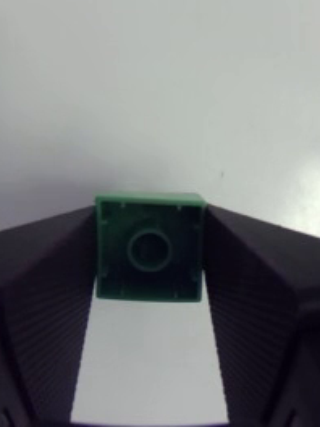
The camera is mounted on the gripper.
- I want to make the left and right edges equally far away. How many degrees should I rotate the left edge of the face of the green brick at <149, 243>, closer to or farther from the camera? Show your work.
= Normal (right, down, forward): x=0.00, y=0.32, z=-0.95
Result: turn it 2 degrees closer to the camera
